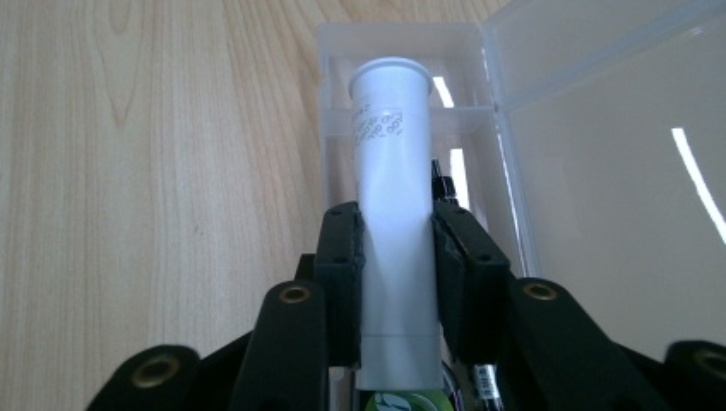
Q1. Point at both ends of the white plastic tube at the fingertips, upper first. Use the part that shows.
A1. <395, 58> and <401, 390>

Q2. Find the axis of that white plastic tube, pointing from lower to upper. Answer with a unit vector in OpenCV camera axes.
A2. [0.00, -0.98, 0.18]

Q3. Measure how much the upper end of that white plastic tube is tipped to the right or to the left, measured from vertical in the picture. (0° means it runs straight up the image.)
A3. left by 1 degree

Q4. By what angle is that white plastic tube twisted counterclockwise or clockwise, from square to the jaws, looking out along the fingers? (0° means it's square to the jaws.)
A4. 0 degrees

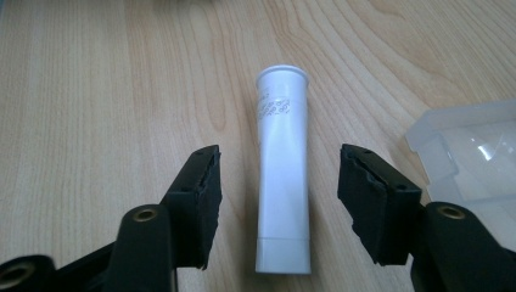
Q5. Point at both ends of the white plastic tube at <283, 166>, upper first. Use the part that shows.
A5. <283, 65> and <284, 273>

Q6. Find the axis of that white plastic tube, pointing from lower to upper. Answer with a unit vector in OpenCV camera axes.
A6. [0.03, -0.93, 0.37]

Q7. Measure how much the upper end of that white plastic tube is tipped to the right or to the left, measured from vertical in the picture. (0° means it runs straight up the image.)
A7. 0 degrees

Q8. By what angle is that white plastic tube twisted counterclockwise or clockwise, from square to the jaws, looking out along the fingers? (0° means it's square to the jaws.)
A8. CW by 2 degrees

